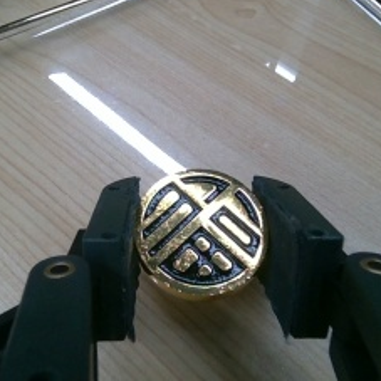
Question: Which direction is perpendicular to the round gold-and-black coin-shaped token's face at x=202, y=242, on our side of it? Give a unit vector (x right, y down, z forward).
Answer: (-0.03, -0.40, -0.92)

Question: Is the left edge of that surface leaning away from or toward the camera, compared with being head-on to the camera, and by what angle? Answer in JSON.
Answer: {"direction": "none", "degrees": 0}

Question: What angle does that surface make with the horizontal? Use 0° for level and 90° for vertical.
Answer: 2°

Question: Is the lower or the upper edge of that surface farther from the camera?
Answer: The upper edge

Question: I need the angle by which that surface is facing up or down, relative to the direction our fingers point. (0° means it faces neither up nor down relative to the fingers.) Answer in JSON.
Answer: {"direction": "up", "degrees": 43}

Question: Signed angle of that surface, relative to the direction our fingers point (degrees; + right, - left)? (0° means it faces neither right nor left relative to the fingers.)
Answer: -8

